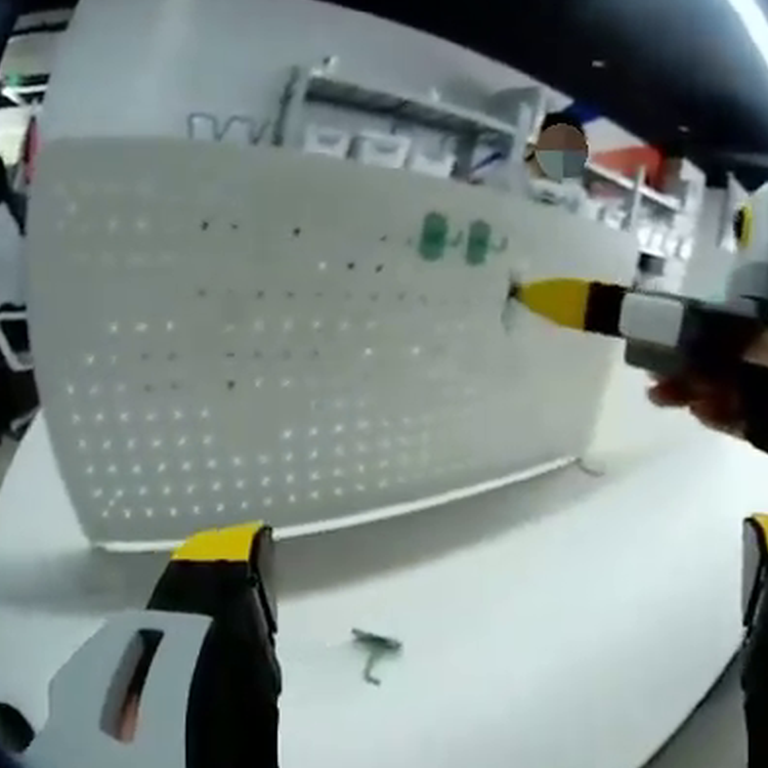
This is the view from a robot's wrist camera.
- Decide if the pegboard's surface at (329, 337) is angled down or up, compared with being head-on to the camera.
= down
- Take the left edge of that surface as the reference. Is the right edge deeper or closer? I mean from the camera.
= deeper
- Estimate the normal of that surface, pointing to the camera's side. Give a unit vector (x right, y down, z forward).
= x=0.40, y=0.39, z=-0.83
